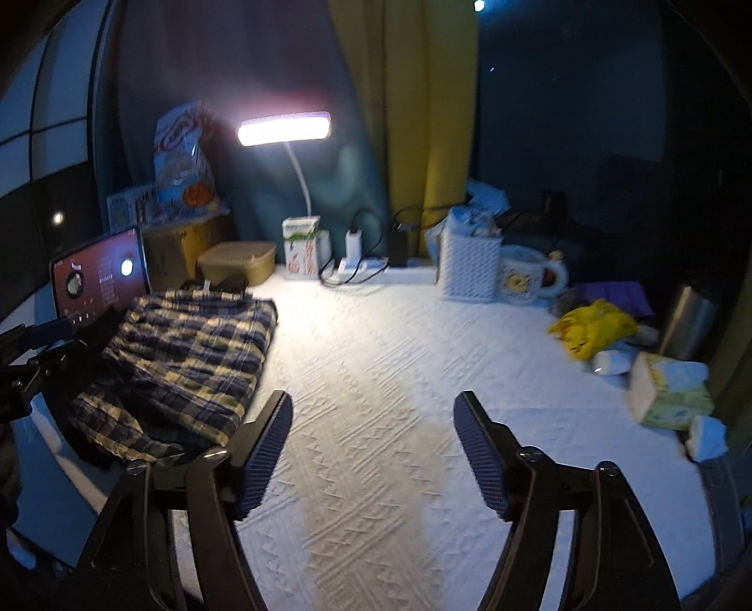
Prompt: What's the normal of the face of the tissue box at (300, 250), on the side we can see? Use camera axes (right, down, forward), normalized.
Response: (-0.09, 0.46, -0.88)

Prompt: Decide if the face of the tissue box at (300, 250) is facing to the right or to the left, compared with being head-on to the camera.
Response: Left.

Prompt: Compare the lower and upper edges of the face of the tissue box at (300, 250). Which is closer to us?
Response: Upper.

